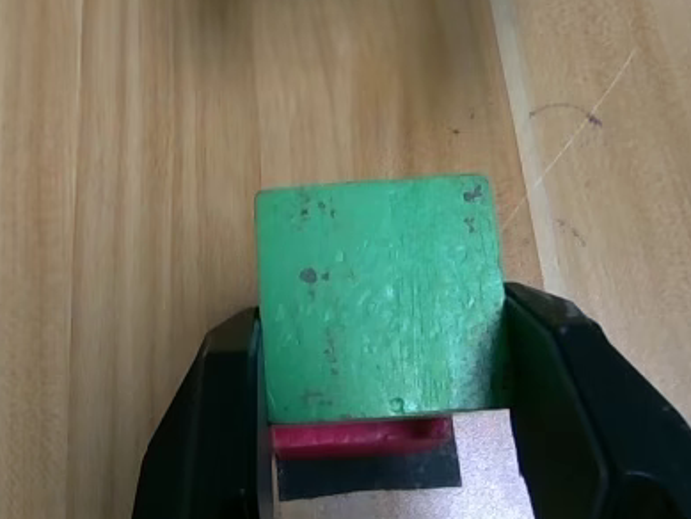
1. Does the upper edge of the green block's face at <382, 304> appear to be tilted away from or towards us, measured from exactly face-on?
away
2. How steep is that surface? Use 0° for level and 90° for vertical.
5°
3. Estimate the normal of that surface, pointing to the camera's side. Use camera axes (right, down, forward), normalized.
(0.01, -0.27, -0.96)
